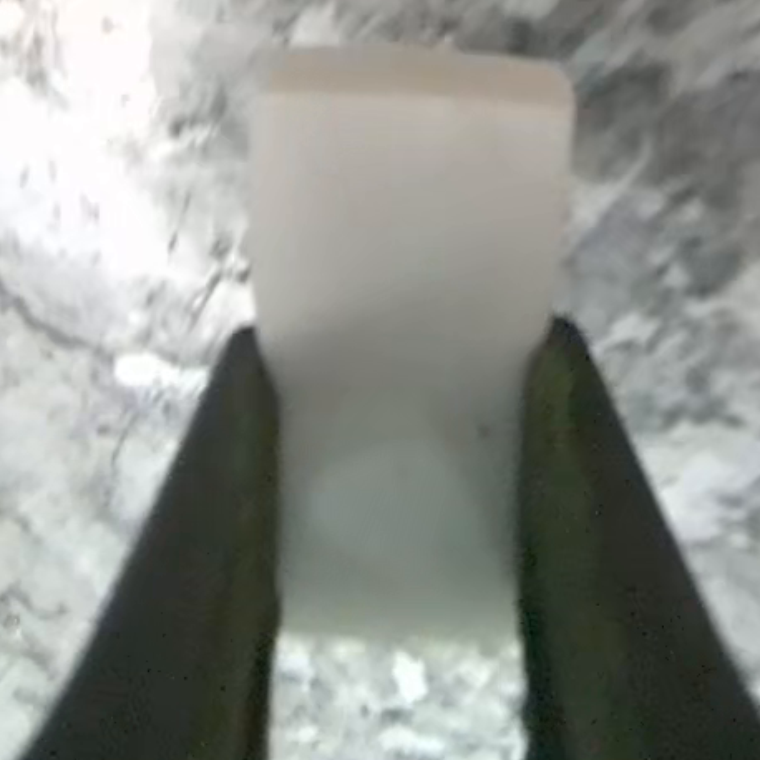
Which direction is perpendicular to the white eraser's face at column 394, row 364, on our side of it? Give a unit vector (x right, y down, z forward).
x=0.01, y=0.52, z=-0.86
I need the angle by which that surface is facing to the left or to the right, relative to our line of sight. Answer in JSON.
{"direction": "right", "degrees": 1}
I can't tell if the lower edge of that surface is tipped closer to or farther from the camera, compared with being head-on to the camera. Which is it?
Farther
